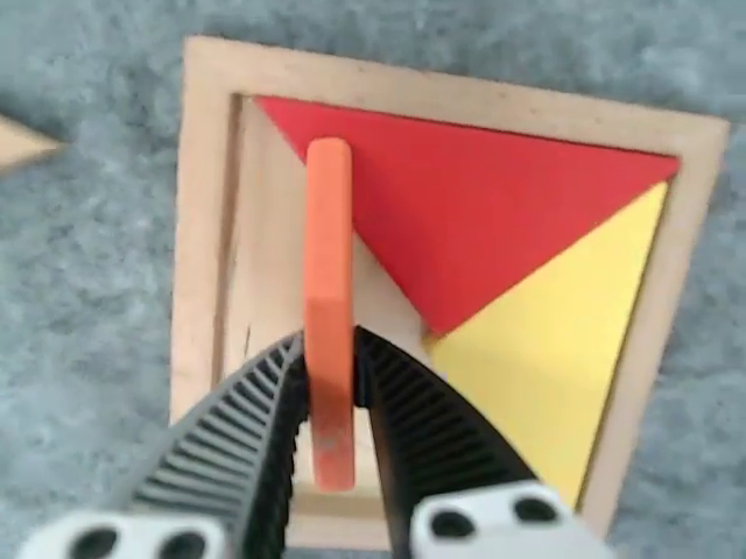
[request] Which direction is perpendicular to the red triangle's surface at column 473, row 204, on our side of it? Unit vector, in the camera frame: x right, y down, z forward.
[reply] x=0.10, y=0.25, z=-0.96
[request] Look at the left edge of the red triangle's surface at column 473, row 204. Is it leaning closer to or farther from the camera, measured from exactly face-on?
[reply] closer to the camera
